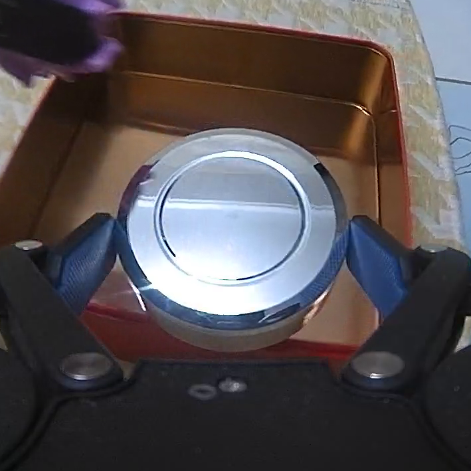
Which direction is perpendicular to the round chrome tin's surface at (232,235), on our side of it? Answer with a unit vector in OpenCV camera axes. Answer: [-0.01, -0.45, -0.89]
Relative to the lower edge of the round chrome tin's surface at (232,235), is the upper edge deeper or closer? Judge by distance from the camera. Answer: deeper
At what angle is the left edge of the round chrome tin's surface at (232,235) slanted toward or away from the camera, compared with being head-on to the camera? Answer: 1° away
